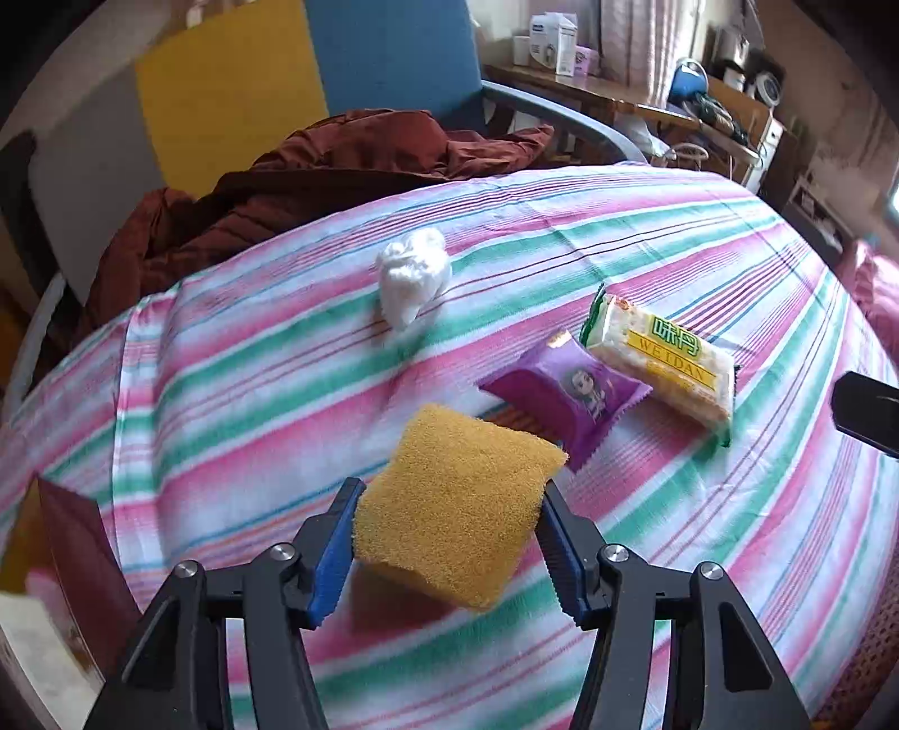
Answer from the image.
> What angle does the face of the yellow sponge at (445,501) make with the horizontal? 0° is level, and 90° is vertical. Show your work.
Normal (right, down, forward): (0.01, -0.60, -0.80)
Up: (0.00, -0.56, -0.83)
Result: 3 deg
